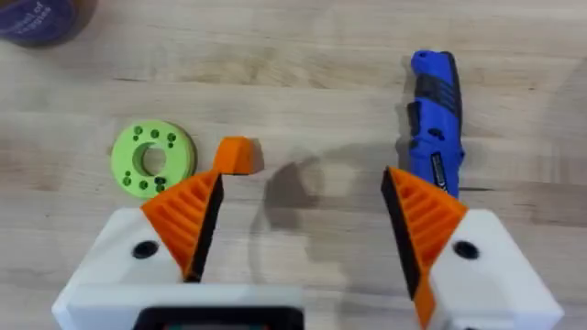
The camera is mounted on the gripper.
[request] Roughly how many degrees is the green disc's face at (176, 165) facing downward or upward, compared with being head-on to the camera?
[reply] up by 3°
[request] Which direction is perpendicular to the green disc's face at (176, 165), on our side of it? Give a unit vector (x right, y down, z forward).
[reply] (-0.06, -0.04, -1.00)
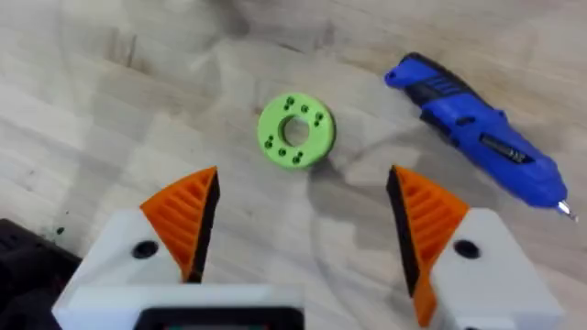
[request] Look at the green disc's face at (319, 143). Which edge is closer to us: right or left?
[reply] right
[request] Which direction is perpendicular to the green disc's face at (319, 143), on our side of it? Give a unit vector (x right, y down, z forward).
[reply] (-0.26, 0.05, -0.97)
